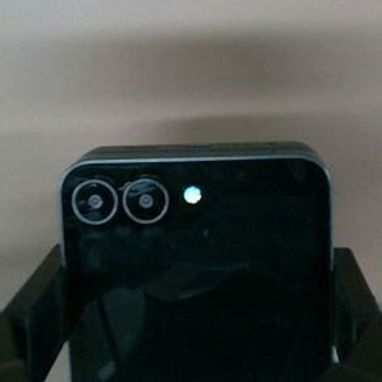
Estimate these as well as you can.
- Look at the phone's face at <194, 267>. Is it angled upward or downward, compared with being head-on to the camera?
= Downward.
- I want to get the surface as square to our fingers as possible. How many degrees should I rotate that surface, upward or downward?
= 0 degrees.
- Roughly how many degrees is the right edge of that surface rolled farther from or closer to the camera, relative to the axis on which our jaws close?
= Farther from the camera by 1 degree.
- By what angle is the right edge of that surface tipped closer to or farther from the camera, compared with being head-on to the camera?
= Closer to the camera by 3 degrees.
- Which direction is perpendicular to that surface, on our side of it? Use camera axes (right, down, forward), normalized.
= x=-0.06, y=0.31, z=-0.95
